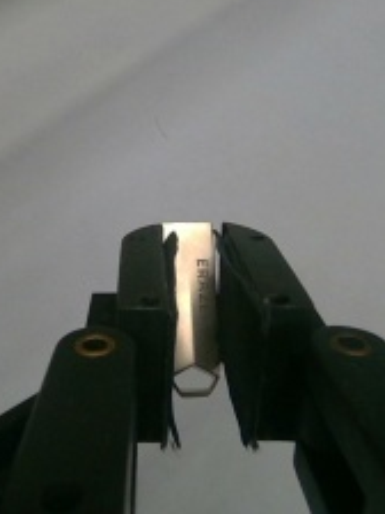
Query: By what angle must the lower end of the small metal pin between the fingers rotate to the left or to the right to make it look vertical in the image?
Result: turn it 2 degrees left
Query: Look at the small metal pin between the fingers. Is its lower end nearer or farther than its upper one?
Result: nearer
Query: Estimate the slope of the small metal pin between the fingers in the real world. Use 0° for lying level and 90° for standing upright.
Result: 1 degree
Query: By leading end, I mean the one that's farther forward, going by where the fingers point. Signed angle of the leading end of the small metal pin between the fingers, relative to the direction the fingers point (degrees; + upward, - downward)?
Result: 46
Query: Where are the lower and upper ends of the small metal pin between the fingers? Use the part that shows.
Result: column 199, row 395 and column 194, row 222
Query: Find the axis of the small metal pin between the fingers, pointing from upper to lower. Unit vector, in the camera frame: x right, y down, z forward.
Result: (0.03, 0.91, -0.42)
